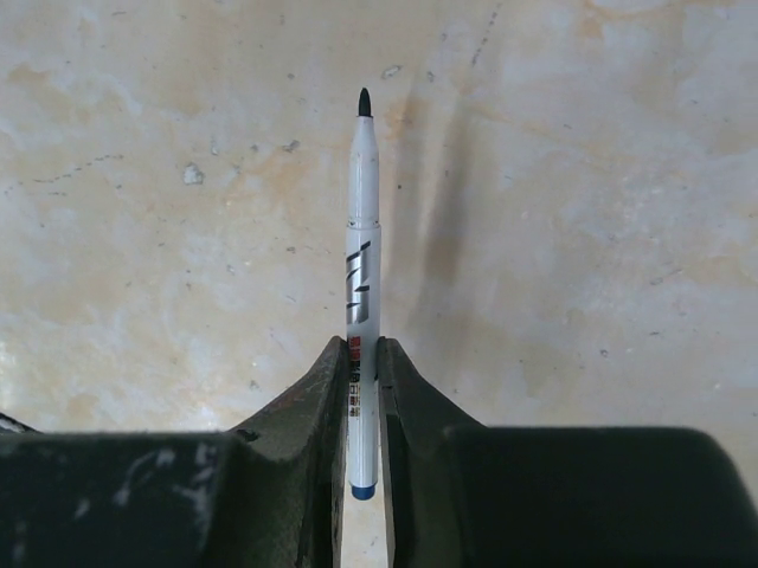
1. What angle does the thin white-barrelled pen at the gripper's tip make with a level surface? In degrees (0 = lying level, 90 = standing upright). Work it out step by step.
Ends: lower (361,499); upper (365,89)
Axis, upper to lower (right, down, forward): x=-0.02, y=0.97, z=0.24
Up: x=-0.25, y=0.28, z=-0.93
Result: 3 deg.
